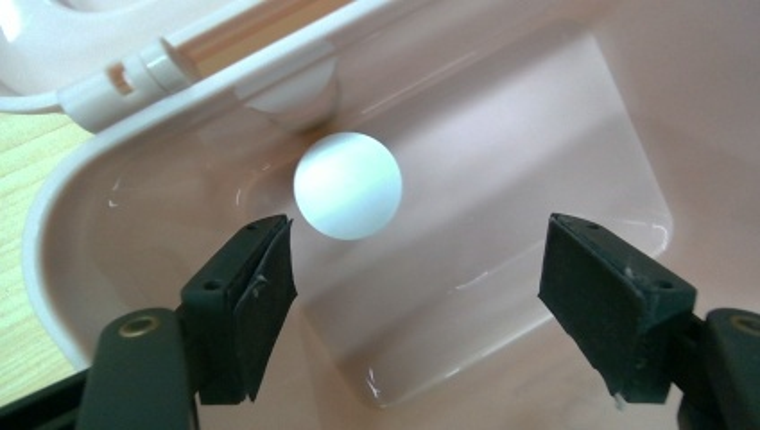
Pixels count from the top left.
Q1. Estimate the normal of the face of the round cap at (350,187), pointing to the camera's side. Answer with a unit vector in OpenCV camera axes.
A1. x=0.05, y=0.19, z=-0.98

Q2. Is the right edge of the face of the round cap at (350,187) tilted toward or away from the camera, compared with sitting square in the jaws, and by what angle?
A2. 3° away

